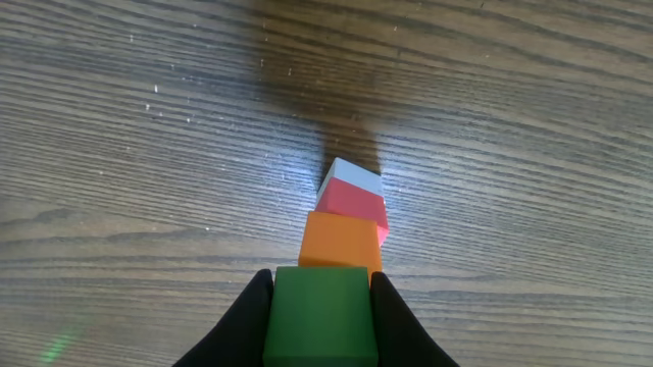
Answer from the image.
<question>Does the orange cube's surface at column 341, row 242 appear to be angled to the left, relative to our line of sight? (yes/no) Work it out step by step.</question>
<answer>Normal (right, down, forward): x=0.13, y=-0.77, z=-0.63
Result: no</answer>
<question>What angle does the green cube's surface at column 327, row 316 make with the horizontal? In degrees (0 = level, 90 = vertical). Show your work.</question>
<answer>Normal (right, down, forward): x=-0.04, y=-0.77, z=-0.64
Up: x=-0.05, y=0.44, z=-0.90
Result: 76 degrees</answer>
